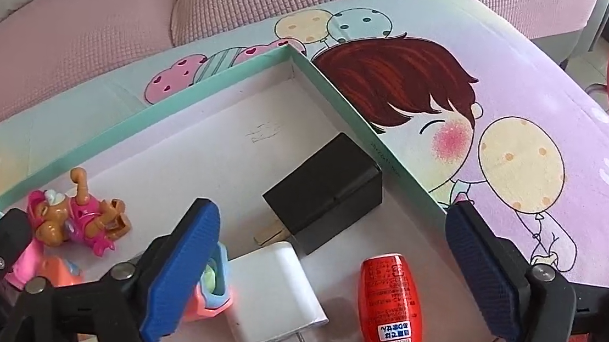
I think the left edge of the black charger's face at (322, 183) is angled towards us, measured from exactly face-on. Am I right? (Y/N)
N
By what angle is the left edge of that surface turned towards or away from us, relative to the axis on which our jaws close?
Away by 8 deg
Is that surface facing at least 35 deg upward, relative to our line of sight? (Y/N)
N
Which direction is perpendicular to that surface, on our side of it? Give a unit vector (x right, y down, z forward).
x=-0.20, y=-0.43, z=-0.88
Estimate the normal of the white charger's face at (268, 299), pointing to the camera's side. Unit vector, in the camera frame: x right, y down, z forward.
x=-0.11, y=-0.50, z=-0.86
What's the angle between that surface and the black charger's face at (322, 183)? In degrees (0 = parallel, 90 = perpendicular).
7 deg
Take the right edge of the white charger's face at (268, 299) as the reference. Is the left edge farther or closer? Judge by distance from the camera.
Farther
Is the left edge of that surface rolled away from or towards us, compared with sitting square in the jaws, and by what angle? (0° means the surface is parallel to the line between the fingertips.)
Away by 3 deg
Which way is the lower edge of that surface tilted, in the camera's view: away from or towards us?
Towards
